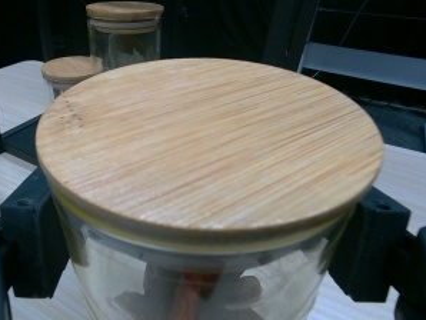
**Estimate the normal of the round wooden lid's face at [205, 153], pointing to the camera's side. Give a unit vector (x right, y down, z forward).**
[0.10, -0.79, -0.61]

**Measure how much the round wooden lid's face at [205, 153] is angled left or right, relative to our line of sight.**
8 degrees right

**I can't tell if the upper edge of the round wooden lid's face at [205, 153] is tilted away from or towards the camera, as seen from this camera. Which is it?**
away from the camera

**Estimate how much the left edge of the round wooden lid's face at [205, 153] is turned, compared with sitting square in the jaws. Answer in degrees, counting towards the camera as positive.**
0

